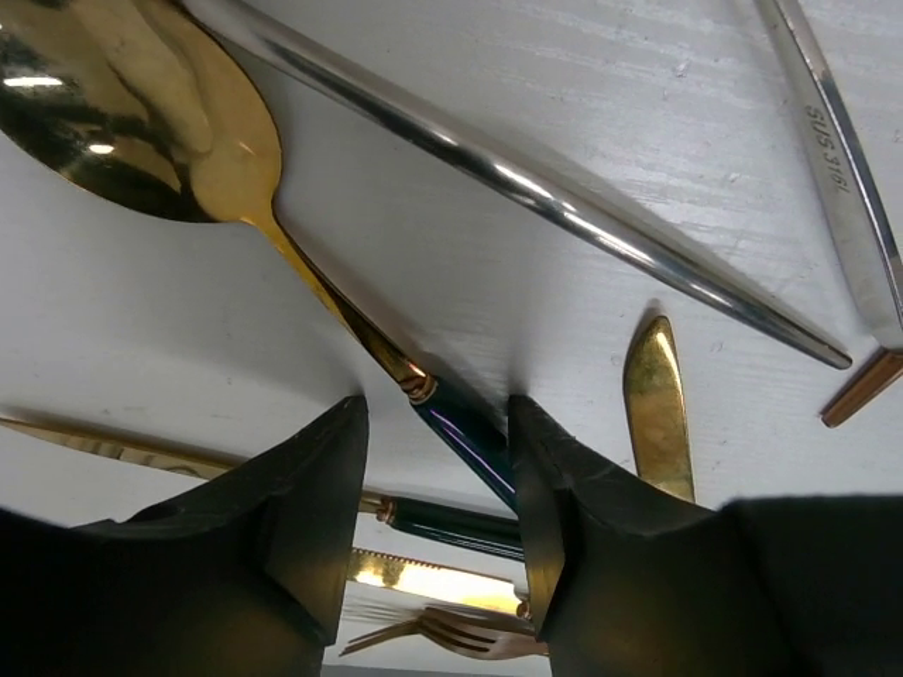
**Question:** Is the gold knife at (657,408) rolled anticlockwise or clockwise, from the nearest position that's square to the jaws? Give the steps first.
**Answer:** Ends: upper (646,318); lower (668,502)
Axis, lower to upper (right, down, forward): [-0.32, -0.71, -0.63]
Fingers: [0.00, -0.77, 0.64]
Result: Anticlockwise.

